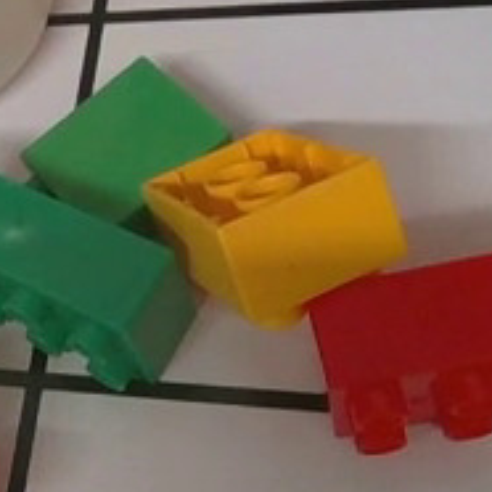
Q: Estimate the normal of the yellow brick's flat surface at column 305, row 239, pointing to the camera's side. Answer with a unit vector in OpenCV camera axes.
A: [0.32, 0.17, -0.93]
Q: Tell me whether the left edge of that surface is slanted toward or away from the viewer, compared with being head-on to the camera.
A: toward
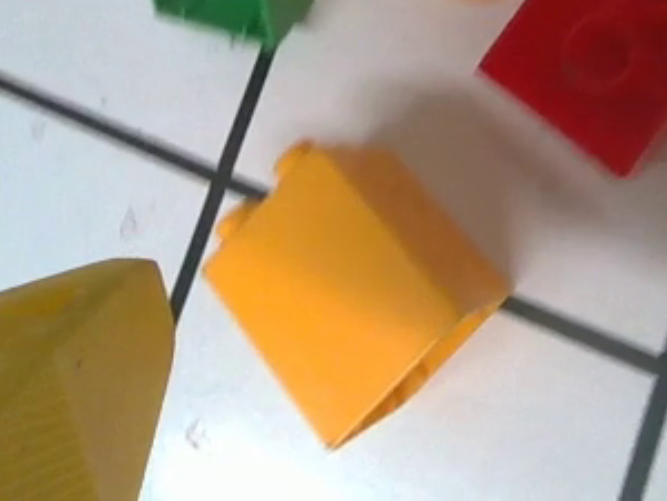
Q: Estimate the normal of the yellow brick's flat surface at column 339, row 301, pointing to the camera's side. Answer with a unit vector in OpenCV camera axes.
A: [-0.43, 0.07, -0.90]
